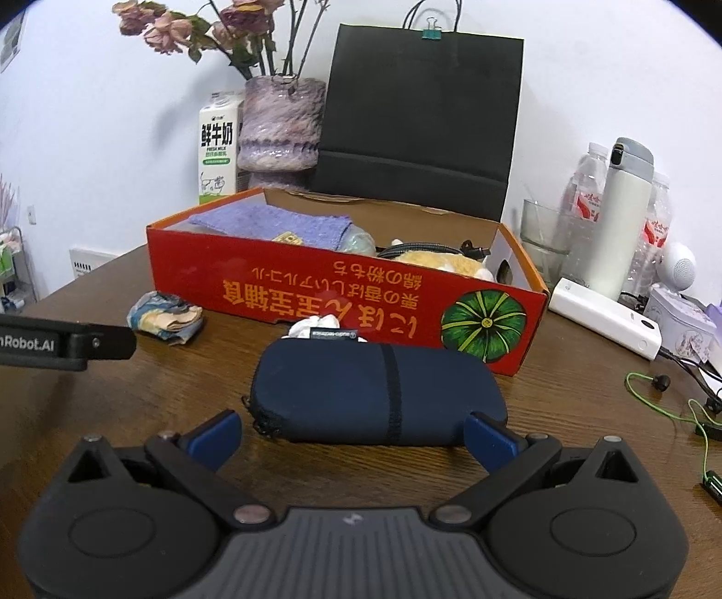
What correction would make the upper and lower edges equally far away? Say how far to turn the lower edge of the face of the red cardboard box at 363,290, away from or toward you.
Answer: turn it toward me by 26 deg
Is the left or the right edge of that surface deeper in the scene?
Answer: left
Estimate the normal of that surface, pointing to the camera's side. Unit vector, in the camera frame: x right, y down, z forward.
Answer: (-0.23, 0.45, -0.86)
